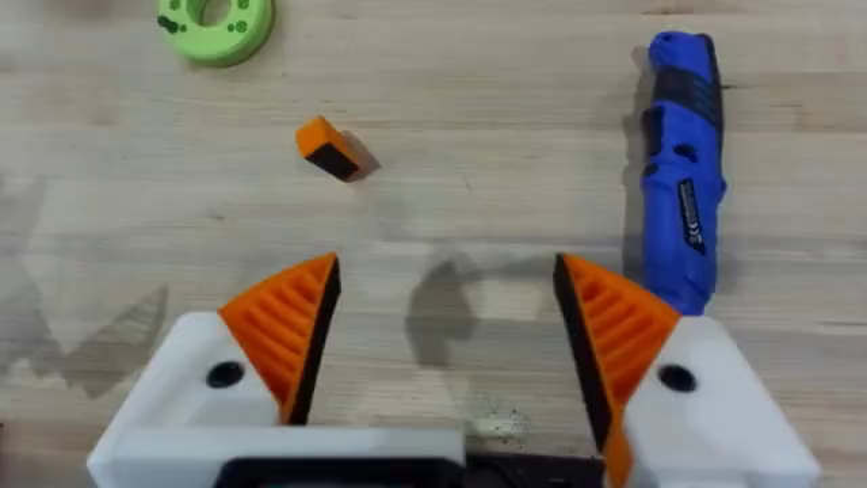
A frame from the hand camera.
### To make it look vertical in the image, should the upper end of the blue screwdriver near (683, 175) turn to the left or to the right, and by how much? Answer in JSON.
{"turn": "left", "degrees": 3}

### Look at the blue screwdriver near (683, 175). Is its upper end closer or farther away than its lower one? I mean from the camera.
farther away

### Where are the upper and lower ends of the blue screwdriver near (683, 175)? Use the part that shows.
(689, 29) and (676, 313)

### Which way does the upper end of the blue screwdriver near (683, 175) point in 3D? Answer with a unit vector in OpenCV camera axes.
x=0.11, y=-0.99, z=0.10

